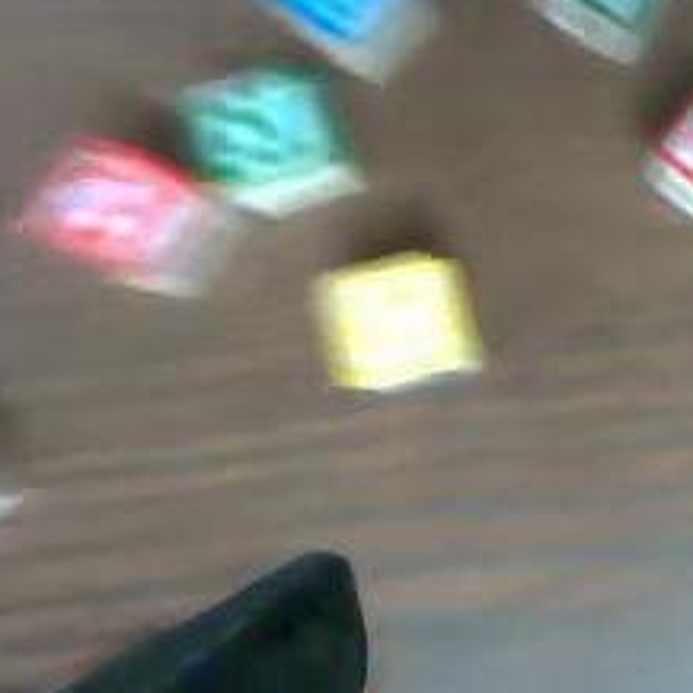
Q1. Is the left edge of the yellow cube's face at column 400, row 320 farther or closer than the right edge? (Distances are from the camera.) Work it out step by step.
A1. Normal (right, down, forward): (-0.22, -0.03, -0.98)
Result: farther

